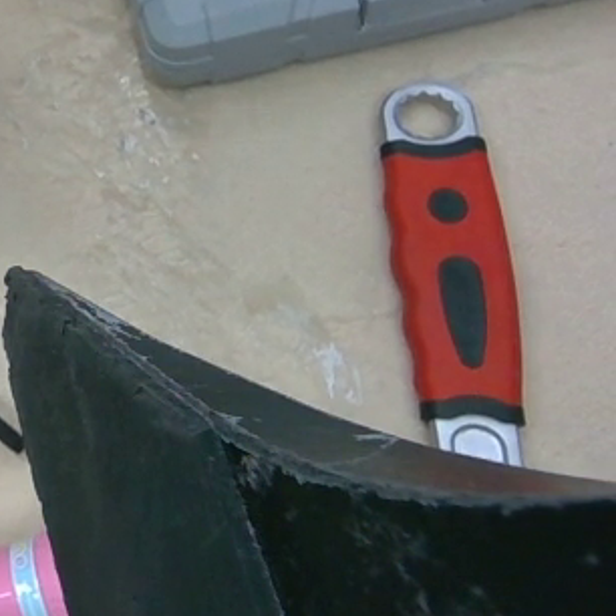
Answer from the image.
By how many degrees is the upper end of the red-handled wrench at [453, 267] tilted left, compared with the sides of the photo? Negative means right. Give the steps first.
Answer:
Ends: upper [427, 82]; lower [481, 461]
Result: 8
